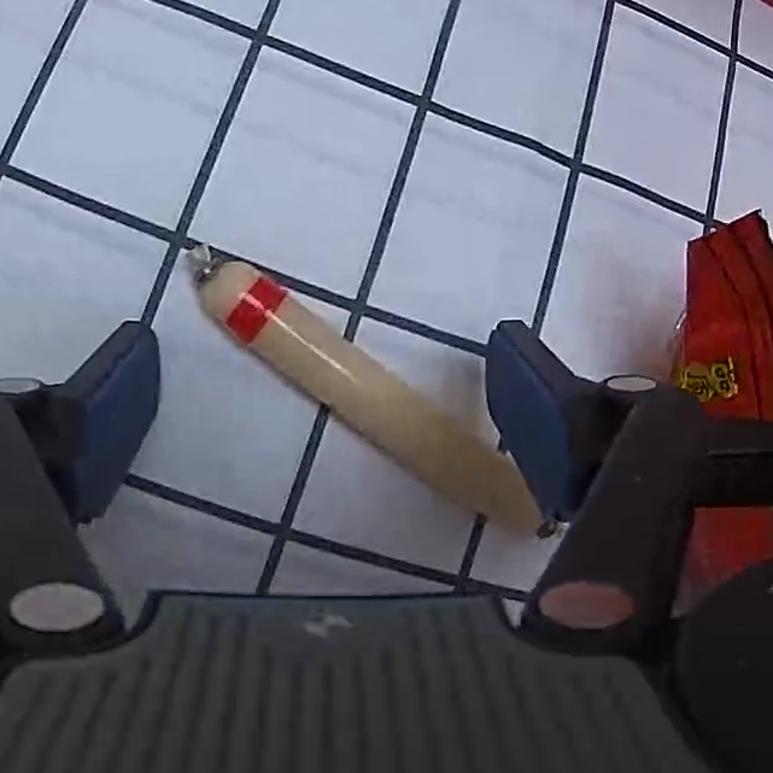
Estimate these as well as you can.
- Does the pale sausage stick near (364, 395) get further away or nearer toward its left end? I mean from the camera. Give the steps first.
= Ends: left (188, 255); right (543, 527)
Axis, right to left (right, down, forward): x=-0.75, y=-0.59, z=-0.28
Result: nearer
